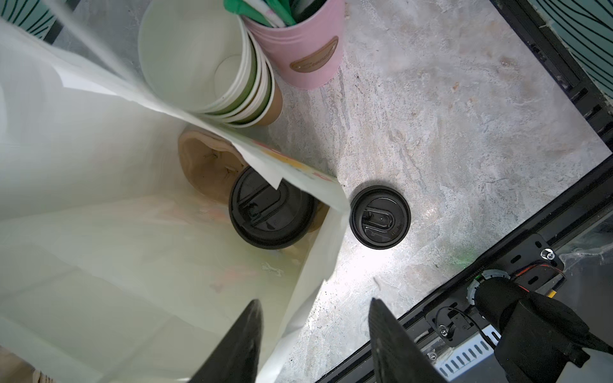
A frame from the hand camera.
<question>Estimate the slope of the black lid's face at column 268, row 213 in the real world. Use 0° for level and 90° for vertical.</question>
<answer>9 degrees</answer>
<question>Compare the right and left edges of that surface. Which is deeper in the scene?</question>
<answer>Left</answer>
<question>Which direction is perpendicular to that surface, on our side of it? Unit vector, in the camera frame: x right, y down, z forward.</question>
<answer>x=-0.12, y=-0.02, z=-0.99</answer>
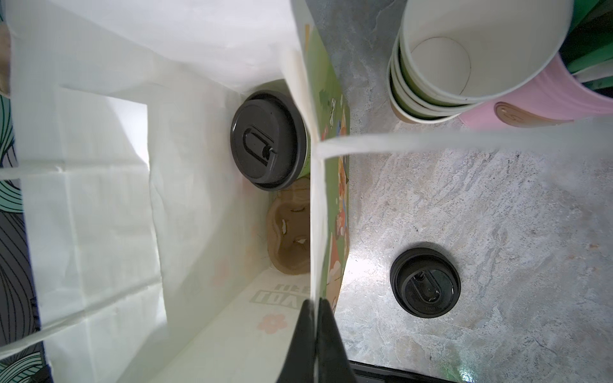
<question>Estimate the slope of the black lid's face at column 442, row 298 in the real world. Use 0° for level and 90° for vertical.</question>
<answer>5 degrees</answer>
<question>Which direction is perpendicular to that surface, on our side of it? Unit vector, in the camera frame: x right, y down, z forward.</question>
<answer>x=-0.18, y=0.12, z=-0.98</answer>
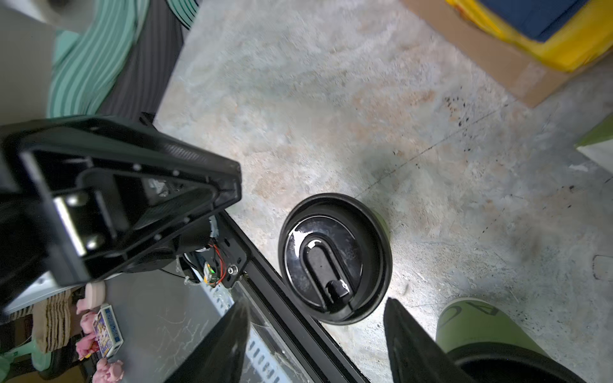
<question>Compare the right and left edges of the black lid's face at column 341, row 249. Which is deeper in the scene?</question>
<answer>Left</answer>
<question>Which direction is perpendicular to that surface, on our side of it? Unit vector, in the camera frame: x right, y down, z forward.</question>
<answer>x=-0.47, y=-0.09, z=-0.88</answer>
